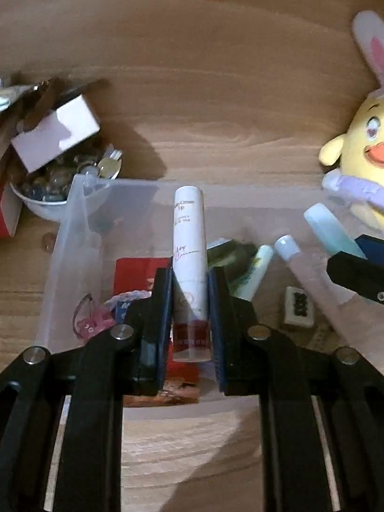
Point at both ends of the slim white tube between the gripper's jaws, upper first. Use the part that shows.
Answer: [189, 186] and [191, 361]
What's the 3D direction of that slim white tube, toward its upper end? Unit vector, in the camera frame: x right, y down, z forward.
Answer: x=-0.01, y=-0.89, z=0.45
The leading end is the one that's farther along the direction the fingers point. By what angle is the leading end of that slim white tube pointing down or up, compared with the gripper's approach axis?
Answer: 37° up
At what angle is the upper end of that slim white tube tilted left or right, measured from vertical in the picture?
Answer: 1° left
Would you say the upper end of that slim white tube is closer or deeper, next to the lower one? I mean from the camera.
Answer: Deeper
